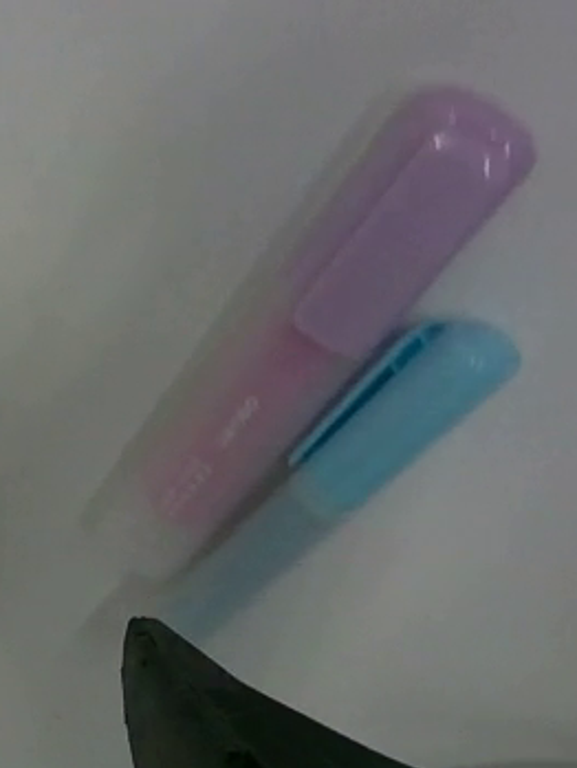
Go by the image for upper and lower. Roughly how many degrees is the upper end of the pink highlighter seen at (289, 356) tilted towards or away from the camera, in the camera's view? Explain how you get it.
Ends: upper (490, 102); lower (126, 562)
Axis, lower to upper (right, down, forward): x=0.54, y=-0.70, z=-0.47
Result: Towards the camera by 29°.
